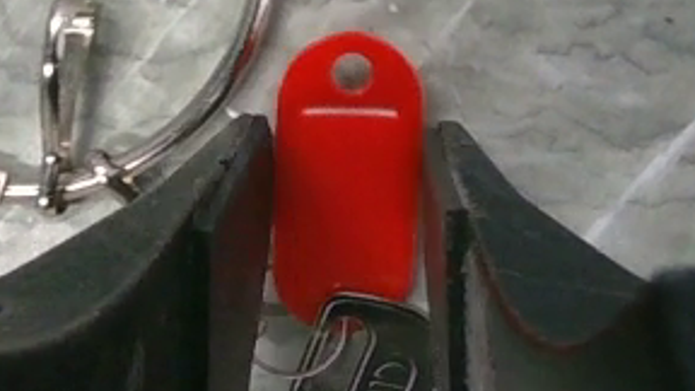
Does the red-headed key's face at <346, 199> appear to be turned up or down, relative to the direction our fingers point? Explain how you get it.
Normal (right, down, forward): [-0.08, 0.27, -0.96]
Fingers: [0.02, -0.87, 0.49]
Result: up

